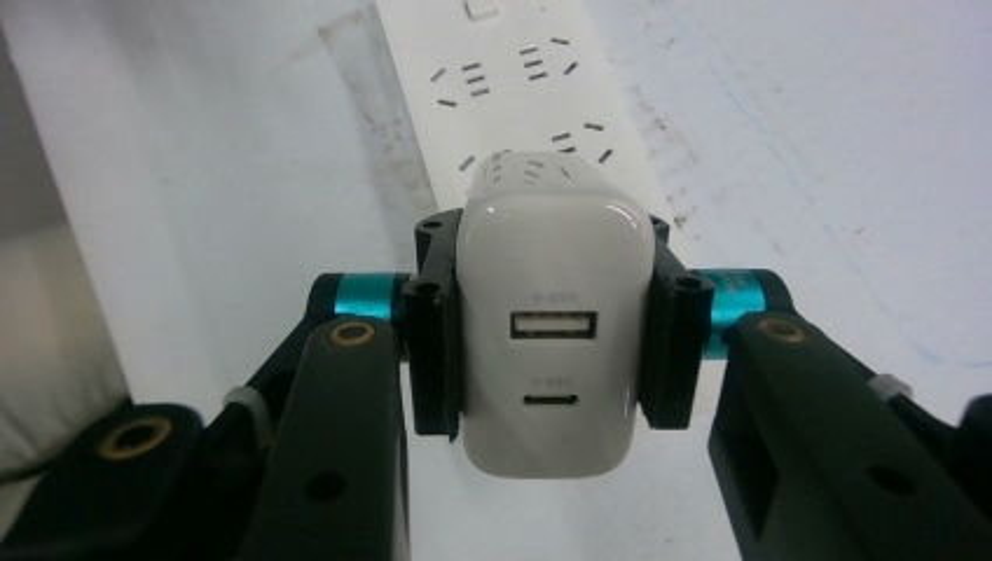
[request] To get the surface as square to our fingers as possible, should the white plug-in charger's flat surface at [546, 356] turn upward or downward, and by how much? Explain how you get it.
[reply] Normal (right, down, forward): (-0.01, 0.37, -0.93)
Fingers: (-0.01, -0.30, 0.96)
Result: turn it 4° upward
